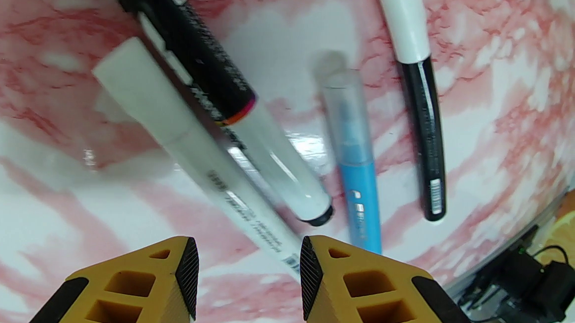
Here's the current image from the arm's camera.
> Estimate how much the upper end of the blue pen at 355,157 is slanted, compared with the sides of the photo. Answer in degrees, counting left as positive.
10
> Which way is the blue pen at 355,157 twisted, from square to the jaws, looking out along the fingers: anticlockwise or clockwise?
anticlockwise
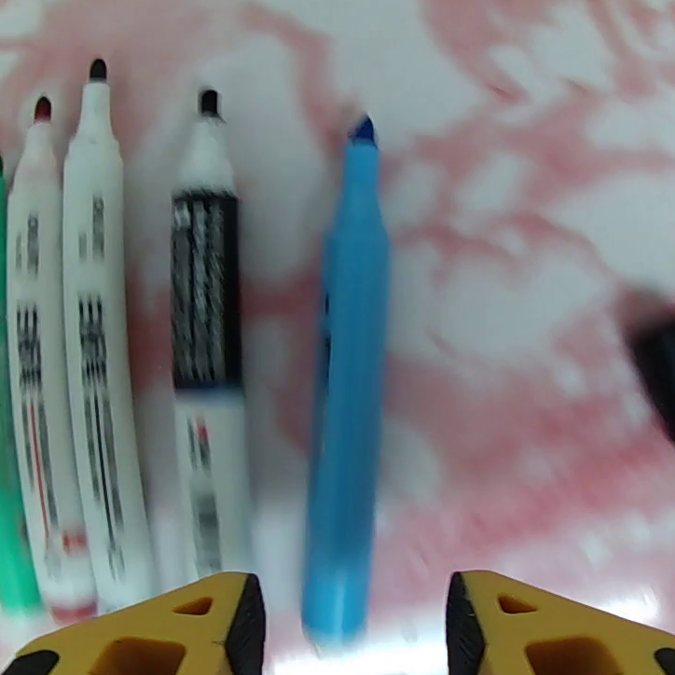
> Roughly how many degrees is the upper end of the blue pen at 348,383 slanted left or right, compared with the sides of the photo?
3° right
